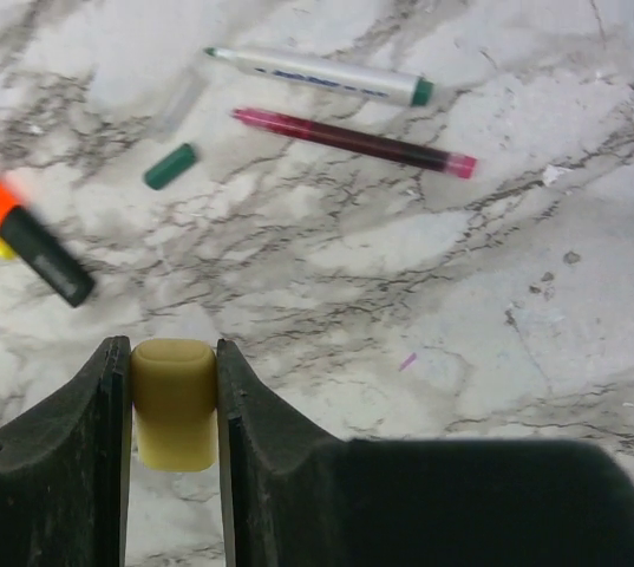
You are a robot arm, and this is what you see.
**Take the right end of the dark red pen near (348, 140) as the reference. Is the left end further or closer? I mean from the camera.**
Further.

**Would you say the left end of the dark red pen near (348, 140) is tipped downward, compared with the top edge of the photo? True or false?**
False.

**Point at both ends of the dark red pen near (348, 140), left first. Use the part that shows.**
(232, 112) and (473, 170)

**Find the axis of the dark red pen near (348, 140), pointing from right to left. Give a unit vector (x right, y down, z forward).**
[-0.93, -0.33, 0.14]

